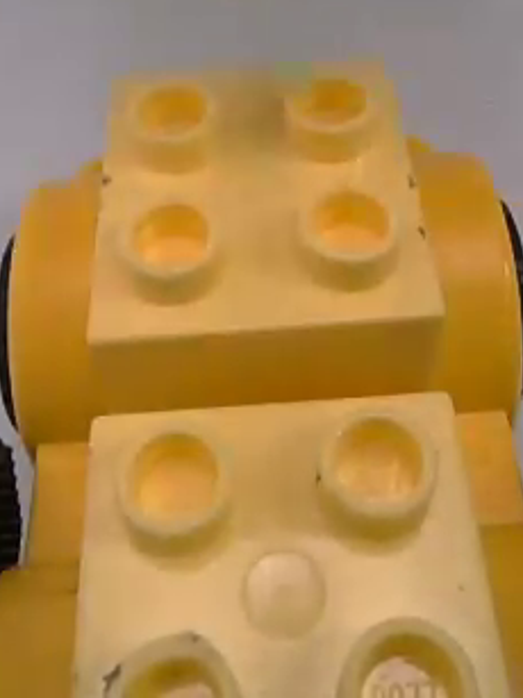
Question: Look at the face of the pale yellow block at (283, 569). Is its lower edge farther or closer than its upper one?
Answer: closer

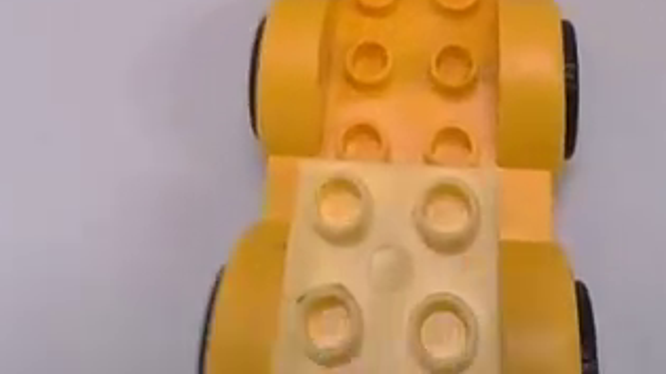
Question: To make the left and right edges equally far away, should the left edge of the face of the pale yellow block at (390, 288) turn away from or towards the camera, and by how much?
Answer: turn it towards the camera by 4 degrees

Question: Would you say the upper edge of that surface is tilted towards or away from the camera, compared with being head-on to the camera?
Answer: away

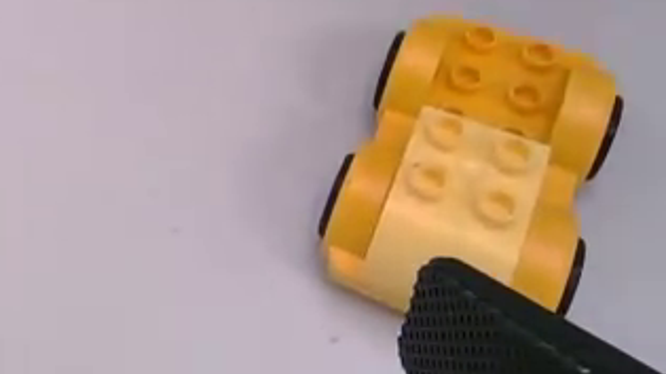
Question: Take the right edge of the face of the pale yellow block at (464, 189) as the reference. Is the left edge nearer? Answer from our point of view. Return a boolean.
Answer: true

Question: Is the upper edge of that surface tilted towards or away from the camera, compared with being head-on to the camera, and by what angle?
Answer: away by 26 degrees

